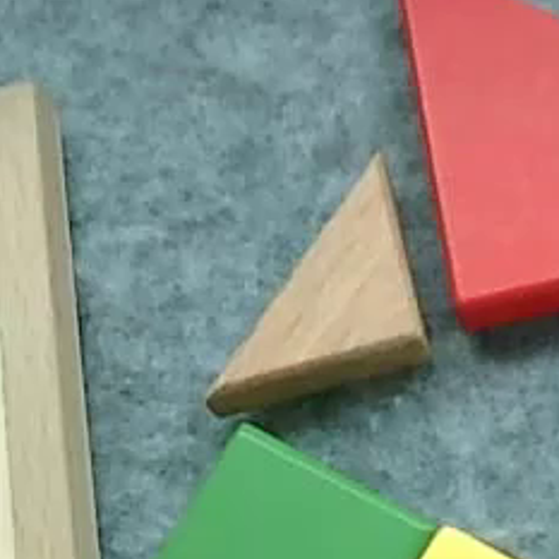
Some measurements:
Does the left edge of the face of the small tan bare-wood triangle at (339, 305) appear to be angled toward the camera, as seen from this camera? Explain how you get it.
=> Normal (right, down, forward): (-0.30, -0.53, -0.79)
Result: Nope.
